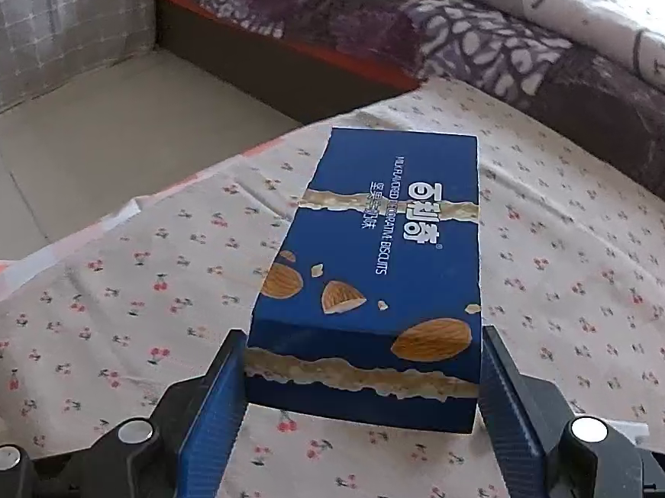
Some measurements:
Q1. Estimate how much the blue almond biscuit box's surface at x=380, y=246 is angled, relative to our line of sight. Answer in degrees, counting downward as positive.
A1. -46

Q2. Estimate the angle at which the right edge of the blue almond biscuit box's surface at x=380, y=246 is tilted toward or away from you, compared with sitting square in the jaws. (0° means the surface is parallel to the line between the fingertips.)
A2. Toward by 2°.

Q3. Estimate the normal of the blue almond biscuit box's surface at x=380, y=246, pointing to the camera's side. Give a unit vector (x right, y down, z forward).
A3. x=-0.06, y=-0.72, z=-0.69

